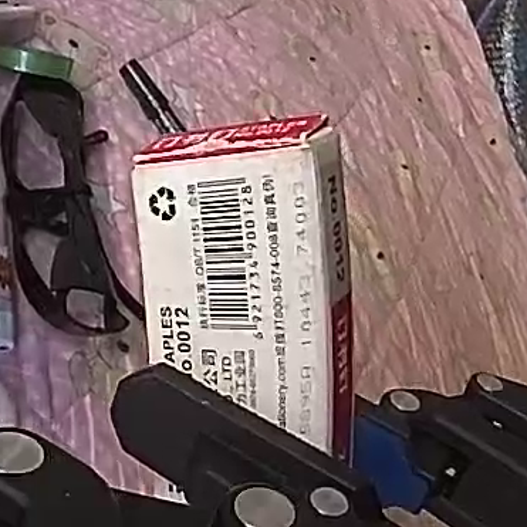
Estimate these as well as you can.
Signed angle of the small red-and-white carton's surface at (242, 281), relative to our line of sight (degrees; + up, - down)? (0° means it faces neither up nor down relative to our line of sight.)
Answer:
-17
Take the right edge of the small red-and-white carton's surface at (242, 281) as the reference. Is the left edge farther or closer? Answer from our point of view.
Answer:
Farther
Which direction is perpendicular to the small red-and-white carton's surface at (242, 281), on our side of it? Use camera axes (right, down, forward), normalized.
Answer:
[-0.37, 0.25, -0.90]
